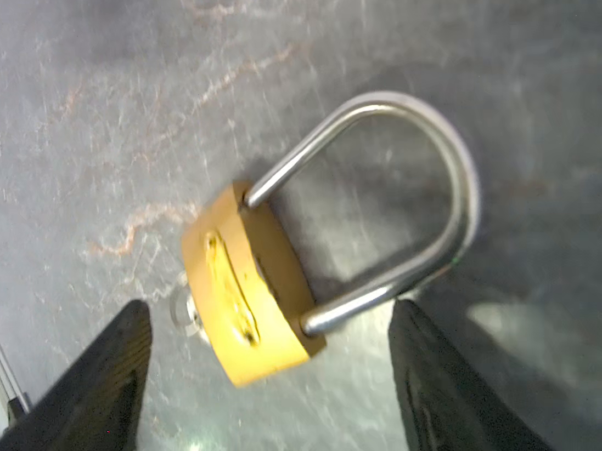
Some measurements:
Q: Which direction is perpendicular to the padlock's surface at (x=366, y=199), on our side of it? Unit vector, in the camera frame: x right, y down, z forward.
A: [-0.63, 0.27, -0.73]
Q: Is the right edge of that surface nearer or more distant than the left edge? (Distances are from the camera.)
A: nearer
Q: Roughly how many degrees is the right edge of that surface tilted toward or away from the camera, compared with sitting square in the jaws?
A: 44° toward
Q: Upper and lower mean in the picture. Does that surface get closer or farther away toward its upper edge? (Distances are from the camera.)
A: closer
